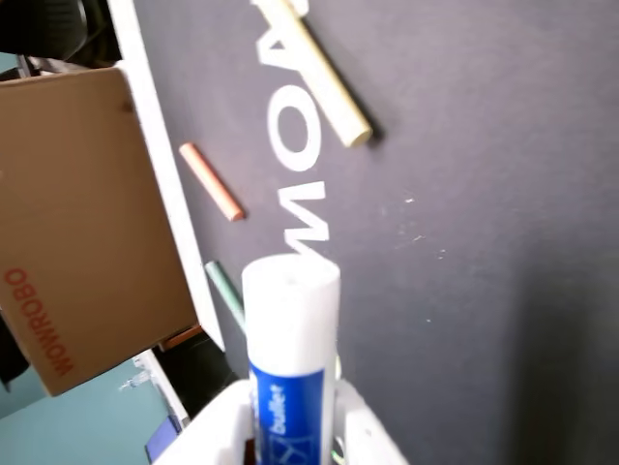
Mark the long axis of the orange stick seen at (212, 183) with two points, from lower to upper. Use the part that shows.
(238, 220) and (183, 144)
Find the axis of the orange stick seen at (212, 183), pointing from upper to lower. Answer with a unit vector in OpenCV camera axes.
x=0.58, y=0.70, z=-0.41
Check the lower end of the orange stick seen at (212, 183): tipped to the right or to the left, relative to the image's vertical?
To the right.
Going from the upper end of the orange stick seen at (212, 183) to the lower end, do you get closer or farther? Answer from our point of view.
Closer.
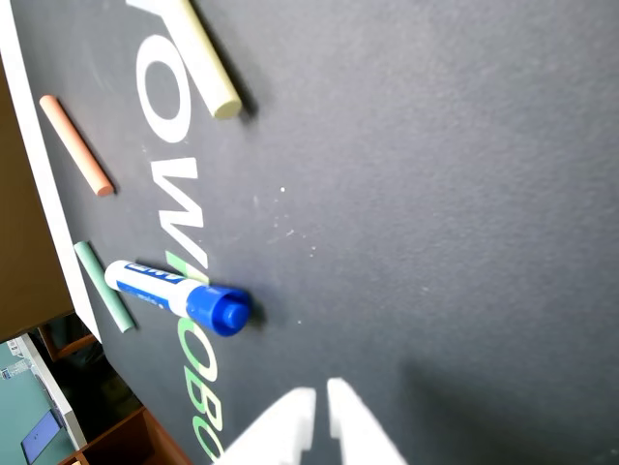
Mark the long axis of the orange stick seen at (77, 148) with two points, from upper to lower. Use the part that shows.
(45, 95) and (106, 195)
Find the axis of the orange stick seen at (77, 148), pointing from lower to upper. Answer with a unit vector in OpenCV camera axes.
x=-0.61, y=-0.76, z=0.23
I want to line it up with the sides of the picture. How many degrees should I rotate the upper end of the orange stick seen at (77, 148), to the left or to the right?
Turn it 32 degrees to the right.
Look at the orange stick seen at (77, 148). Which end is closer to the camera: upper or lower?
The lower end.
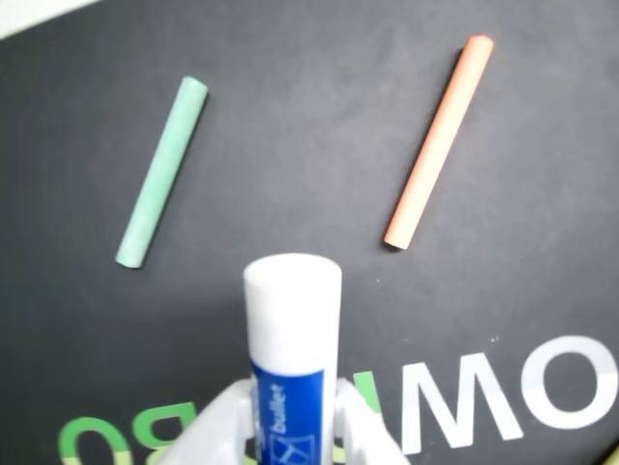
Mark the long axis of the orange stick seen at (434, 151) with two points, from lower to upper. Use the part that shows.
(394, 246) and (483, 34)
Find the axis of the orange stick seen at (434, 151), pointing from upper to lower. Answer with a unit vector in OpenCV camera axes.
x=-0.34, y=0.93, z=0.15
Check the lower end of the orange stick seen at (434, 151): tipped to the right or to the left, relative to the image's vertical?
To the left.
